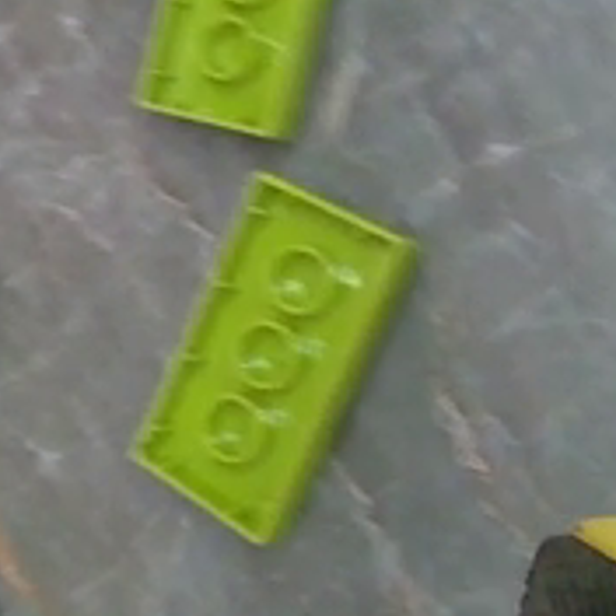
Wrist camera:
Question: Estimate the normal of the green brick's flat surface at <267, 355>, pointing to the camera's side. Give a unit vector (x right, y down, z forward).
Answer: [-0.45, -0.06, -0.89]

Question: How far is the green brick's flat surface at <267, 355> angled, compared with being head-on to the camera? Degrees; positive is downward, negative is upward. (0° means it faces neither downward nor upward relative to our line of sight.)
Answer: -2

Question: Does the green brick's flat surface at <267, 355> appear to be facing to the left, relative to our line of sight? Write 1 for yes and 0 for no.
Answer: 1

